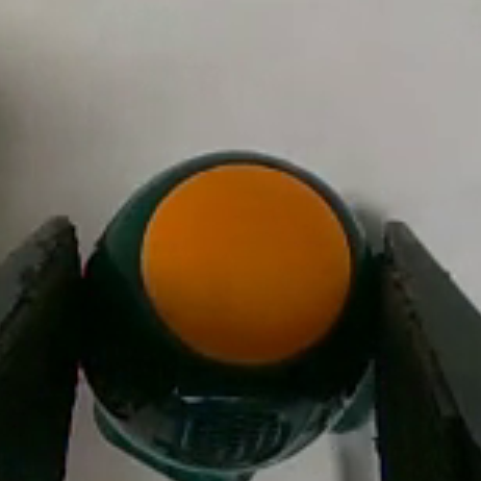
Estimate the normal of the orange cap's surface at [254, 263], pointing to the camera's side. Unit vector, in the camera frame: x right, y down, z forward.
(0.03, -0.28, -0.96)
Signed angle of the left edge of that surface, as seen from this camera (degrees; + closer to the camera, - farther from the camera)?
2
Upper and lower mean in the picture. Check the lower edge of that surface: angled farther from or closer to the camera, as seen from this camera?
Closer
